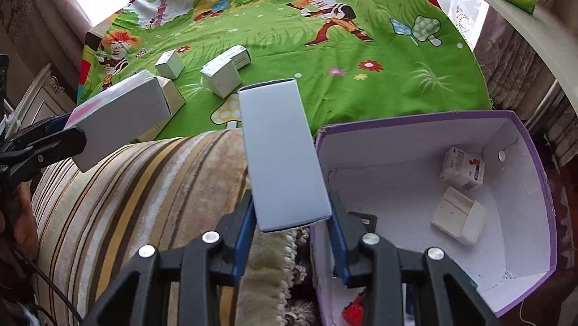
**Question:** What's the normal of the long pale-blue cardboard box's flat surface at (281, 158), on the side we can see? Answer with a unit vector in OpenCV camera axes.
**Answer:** [0.00, -0.27, -0.96]

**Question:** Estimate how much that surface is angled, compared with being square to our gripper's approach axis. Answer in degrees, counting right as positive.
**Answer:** 1

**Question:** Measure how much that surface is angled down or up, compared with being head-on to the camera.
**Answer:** up by 17°

